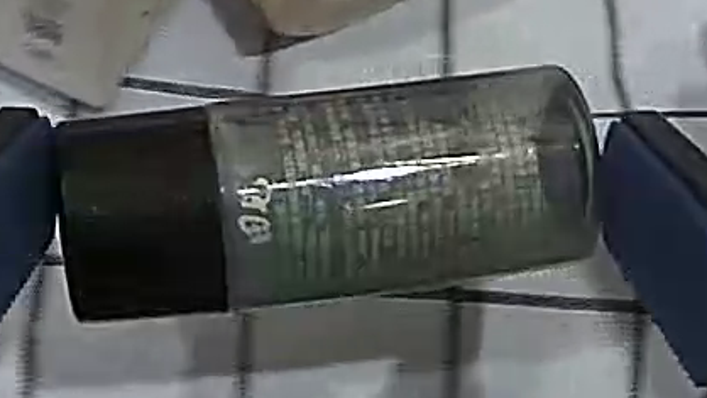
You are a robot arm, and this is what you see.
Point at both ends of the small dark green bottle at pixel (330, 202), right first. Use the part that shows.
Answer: (597, 159) and (61, 233)
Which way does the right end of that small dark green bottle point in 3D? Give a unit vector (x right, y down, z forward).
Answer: x=0.98, y=-0.14, z=0.10
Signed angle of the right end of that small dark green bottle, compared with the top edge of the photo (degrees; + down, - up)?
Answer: -8
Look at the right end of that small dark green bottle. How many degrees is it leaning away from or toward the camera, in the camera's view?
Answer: 5° away from the camera
